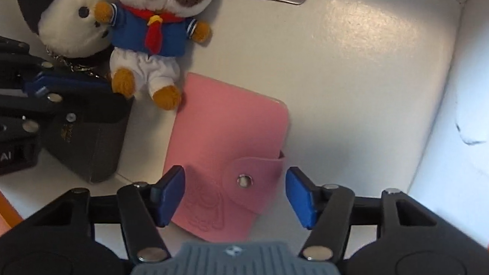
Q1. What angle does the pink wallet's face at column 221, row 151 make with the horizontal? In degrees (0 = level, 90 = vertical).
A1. 5 deg.

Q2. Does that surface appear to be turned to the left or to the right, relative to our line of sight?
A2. Left.

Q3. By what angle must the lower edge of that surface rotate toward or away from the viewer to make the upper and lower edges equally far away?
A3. Turn it toward the viewer by 8 deg.

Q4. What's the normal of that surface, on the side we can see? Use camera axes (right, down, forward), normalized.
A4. x=-0.29, y=0.08, z=-0.95

